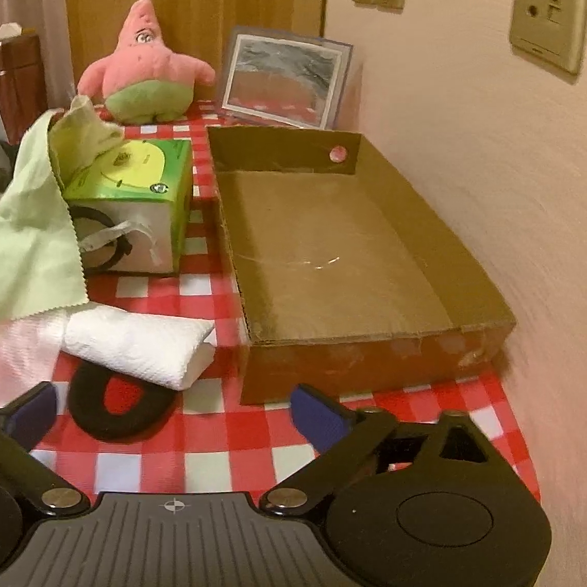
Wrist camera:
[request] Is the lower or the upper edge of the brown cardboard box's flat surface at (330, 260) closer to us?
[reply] lower
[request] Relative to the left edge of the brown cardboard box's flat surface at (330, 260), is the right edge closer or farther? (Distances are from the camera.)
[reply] farther
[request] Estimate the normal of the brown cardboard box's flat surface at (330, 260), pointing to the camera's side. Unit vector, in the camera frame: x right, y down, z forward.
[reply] (0.18, -0.70, -0.69)
